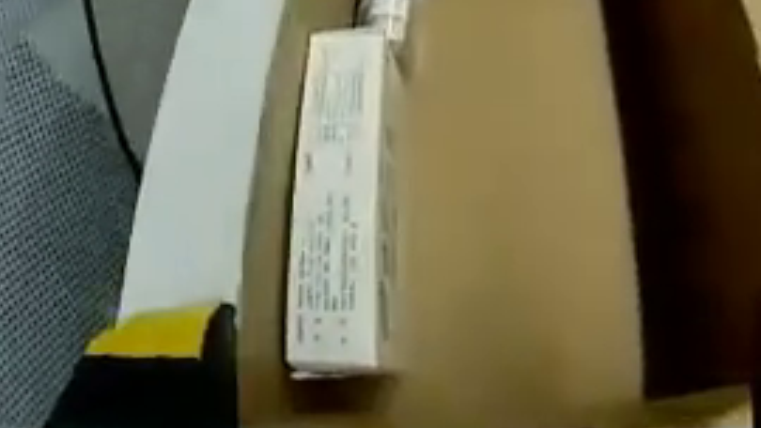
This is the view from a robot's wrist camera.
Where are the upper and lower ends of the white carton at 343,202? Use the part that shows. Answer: 352,28 and 342,376
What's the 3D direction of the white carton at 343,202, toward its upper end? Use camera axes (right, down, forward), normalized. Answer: x=0.01, y=-0.96, z=0.28
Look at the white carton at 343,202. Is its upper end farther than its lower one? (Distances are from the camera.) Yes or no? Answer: Yes
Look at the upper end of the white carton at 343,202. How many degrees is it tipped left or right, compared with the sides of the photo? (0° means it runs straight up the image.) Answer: Right by 2 degrees
